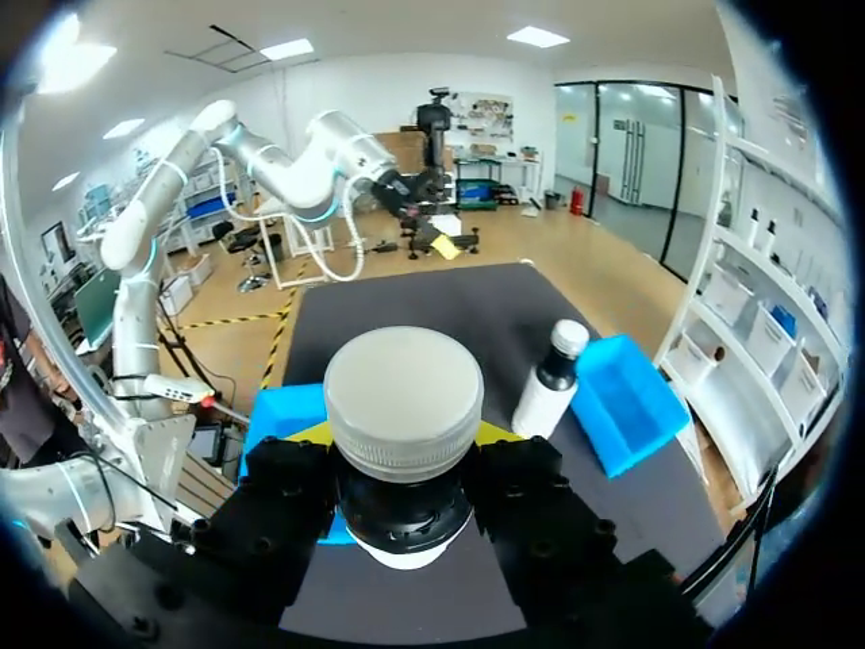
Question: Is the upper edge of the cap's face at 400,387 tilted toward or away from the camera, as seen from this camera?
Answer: Away

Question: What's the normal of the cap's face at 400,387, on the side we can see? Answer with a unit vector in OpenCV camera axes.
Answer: x=0.07, y=-0.68, z=-0.73

